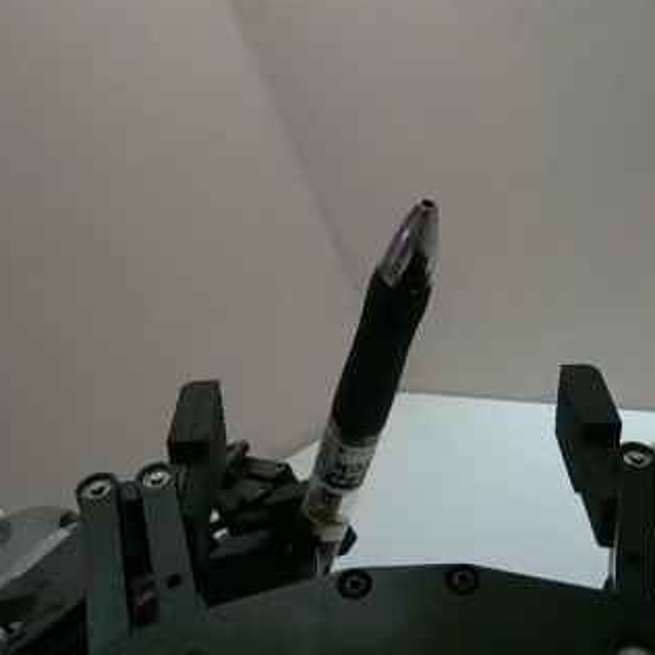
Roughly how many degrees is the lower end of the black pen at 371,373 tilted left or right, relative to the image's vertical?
18° left.

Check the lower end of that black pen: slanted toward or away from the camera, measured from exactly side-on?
Away.

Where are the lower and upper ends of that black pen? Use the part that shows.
308,566 and 428,200

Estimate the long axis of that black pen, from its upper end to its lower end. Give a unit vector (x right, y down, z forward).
(-0.20, 0.71, 0.67)

